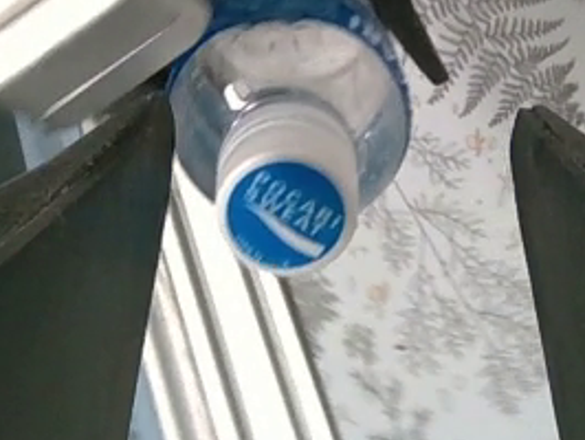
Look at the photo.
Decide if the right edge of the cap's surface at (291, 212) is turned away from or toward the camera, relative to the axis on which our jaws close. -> away
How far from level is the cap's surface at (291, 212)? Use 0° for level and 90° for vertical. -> 41 degrees
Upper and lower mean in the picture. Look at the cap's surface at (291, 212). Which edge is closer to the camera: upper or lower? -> upper
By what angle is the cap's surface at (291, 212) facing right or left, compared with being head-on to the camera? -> 20 degrees right
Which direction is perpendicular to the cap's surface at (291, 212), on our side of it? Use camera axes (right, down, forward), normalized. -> (0.33, 0.22, -0.92)
